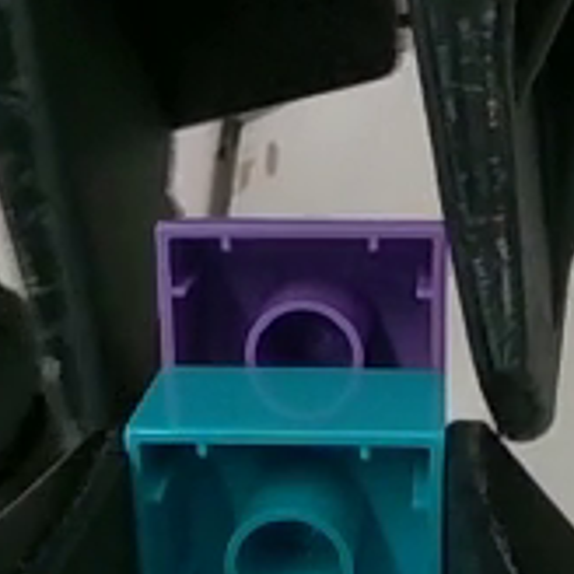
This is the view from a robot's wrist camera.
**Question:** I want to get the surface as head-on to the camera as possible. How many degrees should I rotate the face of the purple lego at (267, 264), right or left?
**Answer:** turn it 10 degrees right

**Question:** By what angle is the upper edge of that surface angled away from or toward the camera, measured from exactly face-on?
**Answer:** 19 degrees toward

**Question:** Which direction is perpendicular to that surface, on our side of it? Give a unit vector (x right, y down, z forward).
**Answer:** (-0.15, 0.34, -0.93)

